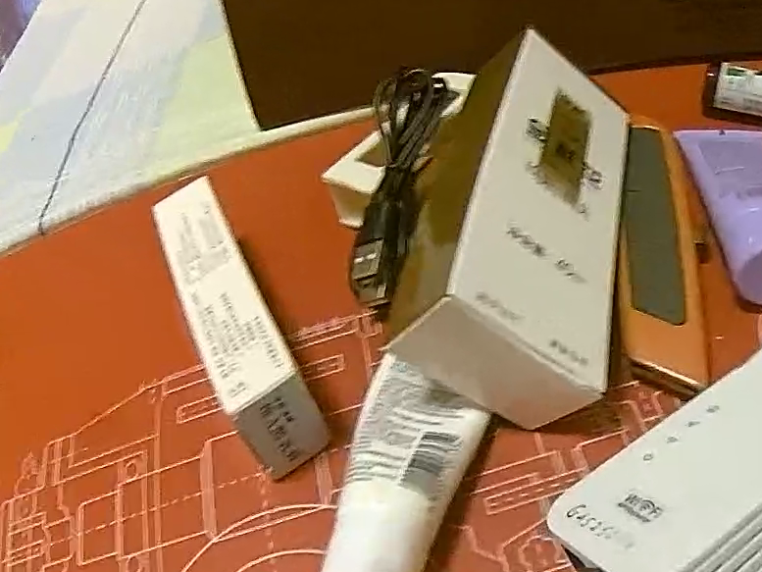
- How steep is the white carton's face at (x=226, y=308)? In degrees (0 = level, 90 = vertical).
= 1 deg
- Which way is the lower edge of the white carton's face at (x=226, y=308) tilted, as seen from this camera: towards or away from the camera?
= towards the camera
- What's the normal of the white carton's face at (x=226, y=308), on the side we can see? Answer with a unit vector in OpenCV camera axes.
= (-0.25, -0.68, -0.69)
